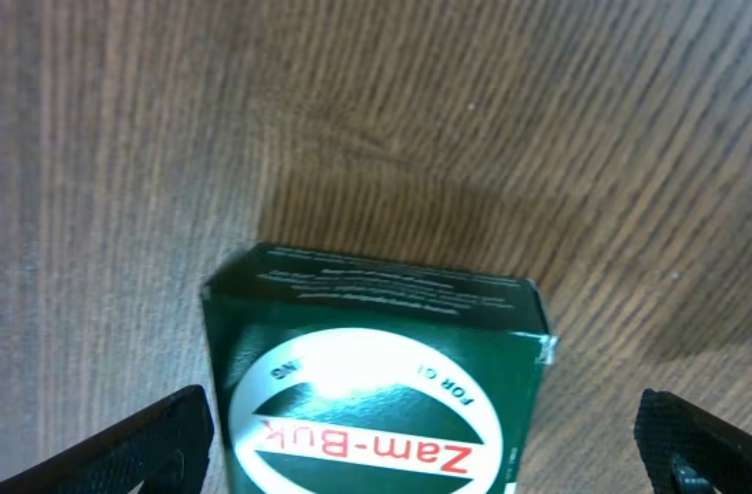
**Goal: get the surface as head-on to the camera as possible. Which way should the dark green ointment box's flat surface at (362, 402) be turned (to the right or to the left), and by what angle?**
turn it to the right by 15 degrees

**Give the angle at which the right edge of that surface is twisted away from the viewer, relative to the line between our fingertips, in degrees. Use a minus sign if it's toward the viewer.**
-3

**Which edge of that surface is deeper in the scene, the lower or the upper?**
the lower edge

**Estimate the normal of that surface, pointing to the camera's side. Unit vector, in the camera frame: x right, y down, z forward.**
(-0.19, 0.34, -0.92)

